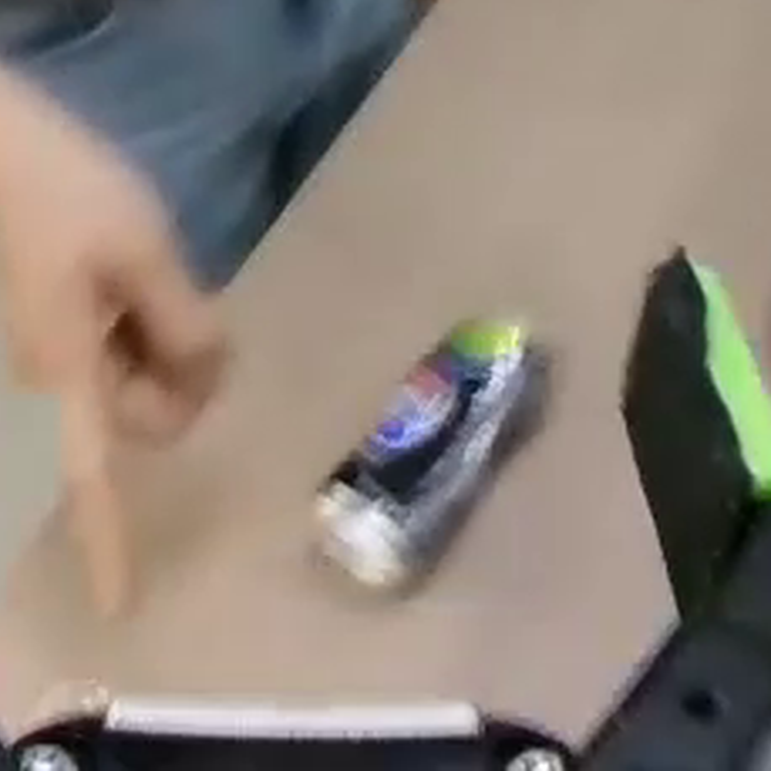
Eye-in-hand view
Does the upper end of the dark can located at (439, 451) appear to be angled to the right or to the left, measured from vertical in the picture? Right
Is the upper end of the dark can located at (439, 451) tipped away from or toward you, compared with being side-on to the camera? Away
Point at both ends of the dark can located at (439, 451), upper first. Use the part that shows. (527, 327) and (346, 572)
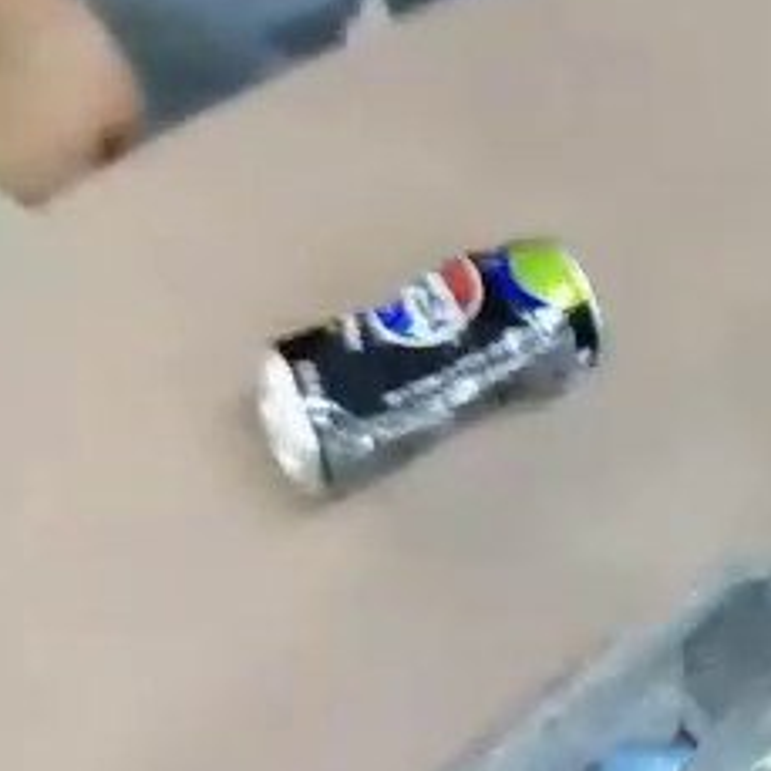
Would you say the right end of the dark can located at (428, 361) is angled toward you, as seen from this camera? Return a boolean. False
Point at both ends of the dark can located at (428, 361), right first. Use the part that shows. (589, 281) and (268, 444)
